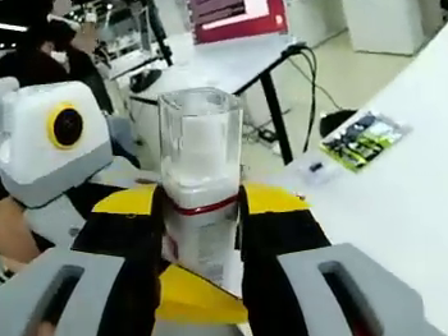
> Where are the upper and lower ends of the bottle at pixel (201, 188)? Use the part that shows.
(200, 88) and (201, 286)
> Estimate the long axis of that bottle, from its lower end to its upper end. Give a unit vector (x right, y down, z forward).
x=0.02, y=-0.87, z=-0.49
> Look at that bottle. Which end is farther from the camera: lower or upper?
the lower end
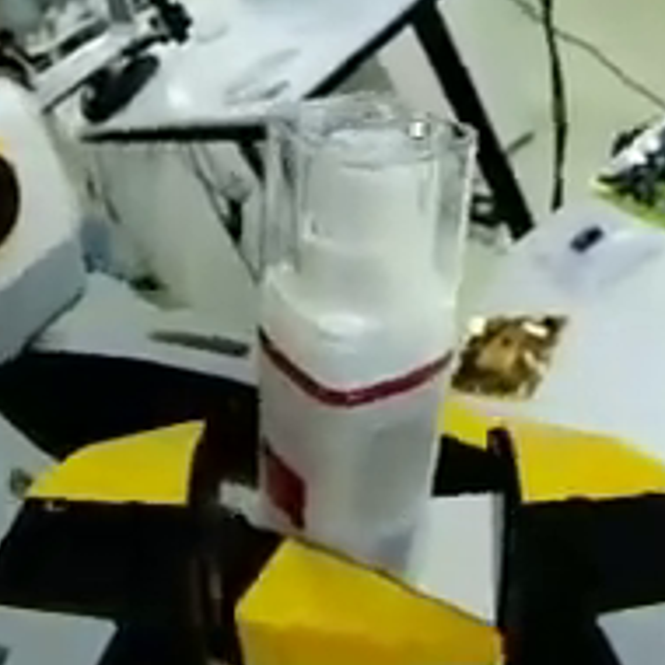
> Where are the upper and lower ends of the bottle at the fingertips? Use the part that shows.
(374, 98) and (336, 567)
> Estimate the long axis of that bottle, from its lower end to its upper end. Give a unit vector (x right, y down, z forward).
x=0.06, y=-0.86, z=-0.51
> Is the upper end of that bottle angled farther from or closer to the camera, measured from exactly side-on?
closer to the camera
